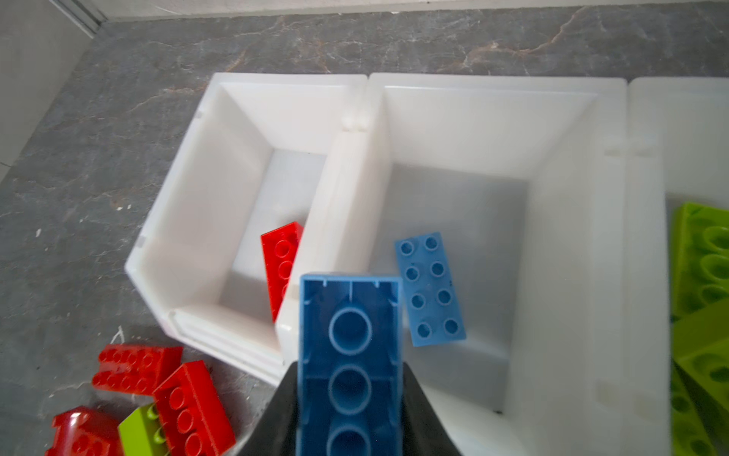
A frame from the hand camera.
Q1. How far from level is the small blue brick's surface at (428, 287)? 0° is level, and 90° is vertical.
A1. 2°

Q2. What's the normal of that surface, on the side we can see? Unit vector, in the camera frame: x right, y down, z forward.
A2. x=-0.17, y=-0.31, z=-0.93

